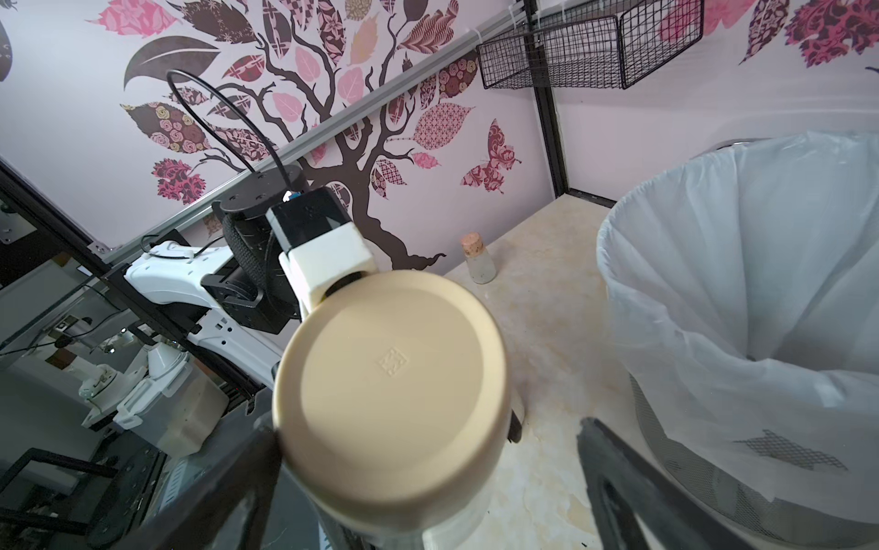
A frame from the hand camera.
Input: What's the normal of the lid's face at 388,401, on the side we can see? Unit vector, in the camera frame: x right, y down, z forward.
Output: (-0.08, -0.67, -0.73)
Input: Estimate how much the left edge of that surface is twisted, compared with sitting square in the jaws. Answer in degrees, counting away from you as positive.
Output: 6
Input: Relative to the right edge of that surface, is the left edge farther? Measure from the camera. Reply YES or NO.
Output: YES
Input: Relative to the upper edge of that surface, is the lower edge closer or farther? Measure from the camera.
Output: closer
